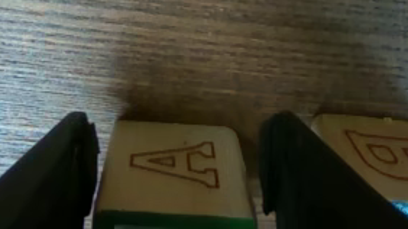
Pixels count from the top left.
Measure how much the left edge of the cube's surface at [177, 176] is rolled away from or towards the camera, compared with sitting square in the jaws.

towards by 4 degrees

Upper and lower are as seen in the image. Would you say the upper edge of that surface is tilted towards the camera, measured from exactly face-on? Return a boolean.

false

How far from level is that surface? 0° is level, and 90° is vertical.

88 degrees

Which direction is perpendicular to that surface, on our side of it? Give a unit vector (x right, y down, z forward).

(0.10, -0.89, -0.45)

